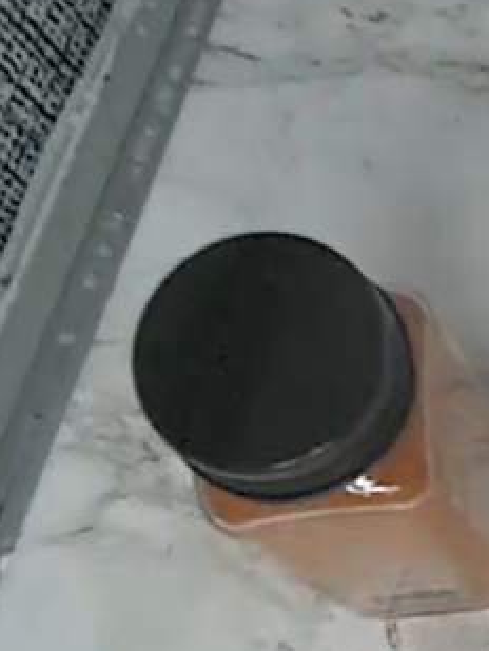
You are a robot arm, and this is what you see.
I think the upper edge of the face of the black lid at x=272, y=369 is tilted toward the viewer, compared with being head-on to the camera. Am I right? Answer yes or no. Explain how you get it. Normal (right, down, forward): x=-0.34, y=-0.31, z=-0.89
Result: No.
